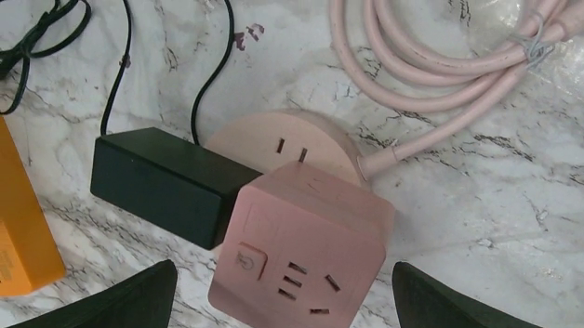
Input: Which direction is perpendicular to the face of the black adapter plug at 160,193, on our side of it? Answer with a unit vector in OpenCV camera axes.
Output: (-0.29, 0.12, -0.95)
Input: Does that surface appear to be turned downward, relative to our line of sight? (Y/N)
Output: Y
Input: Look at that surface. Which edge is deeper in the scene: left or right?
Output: The left edge
